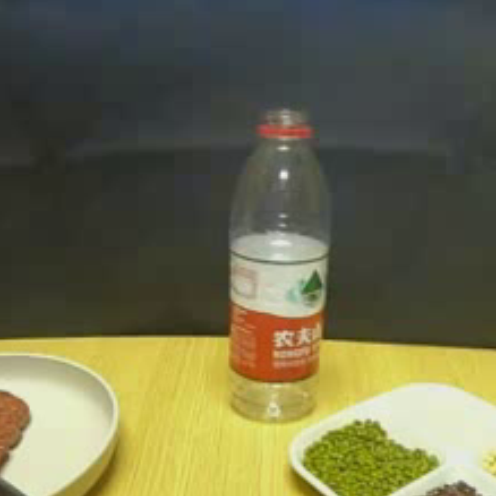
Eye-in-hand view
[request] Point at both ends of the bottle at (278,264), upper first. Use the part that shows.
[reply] (285,109) and (269,420)
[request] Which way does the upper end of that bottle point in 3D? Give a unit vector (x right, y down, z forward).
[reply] x=0.04, y=-0.99, z=-0.13
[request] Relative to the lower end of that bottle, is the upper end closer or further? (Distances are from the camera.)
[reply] closer
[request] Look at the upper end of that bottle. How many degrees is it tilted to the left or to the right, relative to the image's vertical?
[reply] right by 3 deg
